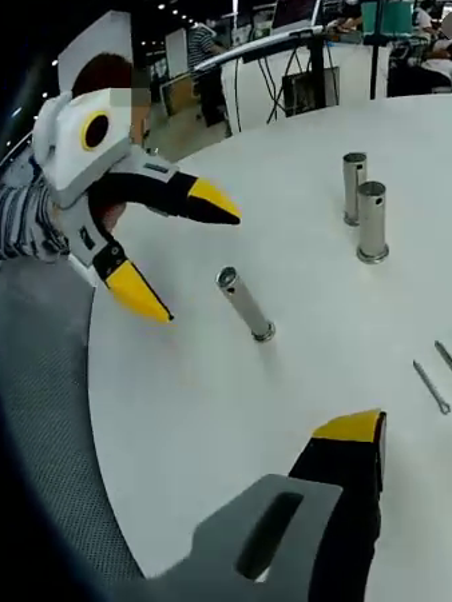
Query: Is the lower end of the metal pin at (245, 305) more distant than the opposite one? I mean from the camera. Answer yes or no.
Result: yes
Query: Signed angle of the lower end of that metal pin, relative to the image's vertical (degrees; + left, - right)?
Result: -36
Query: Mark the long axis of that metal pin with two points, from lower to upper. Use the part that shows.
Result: (270, 338) and (221, 270)
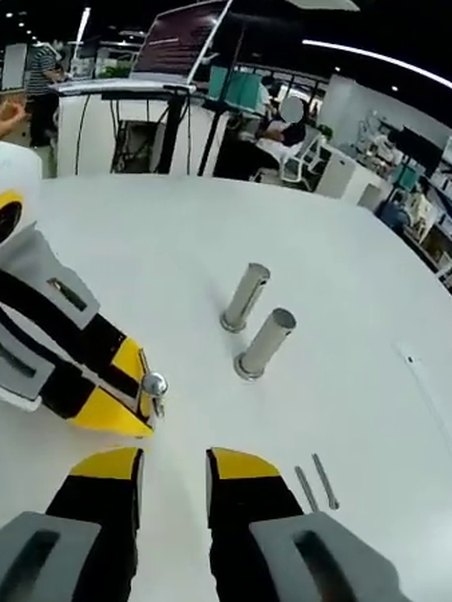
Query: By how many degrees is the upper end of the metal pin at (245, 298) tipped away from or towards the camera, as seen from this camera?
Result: towards the camera by 37 degrees
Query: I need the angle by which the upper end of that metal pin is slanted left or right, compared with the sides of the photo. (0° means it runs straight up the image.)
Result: right by 27 degrees
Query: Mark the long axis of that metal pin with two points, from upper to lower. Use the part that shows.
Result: (261, 265) and (227, 331)
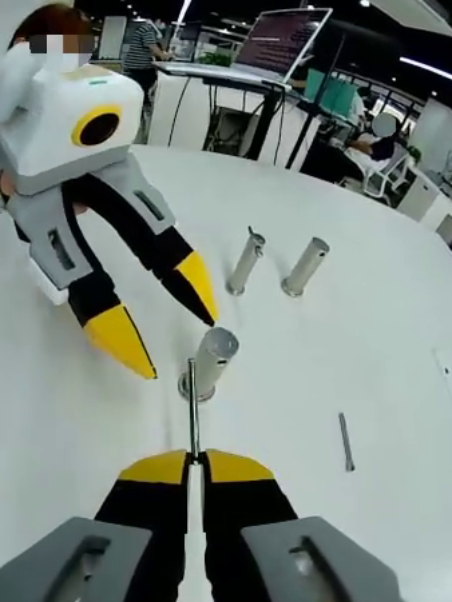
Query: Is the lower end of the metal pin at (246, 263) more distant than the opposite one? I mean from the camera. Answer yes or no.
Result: yes
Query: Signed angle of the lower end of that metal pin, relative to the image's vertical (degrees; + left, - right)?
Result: 27
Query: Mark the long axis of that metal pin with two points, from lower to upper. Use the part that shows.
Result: (230, 293) and (261, 232)
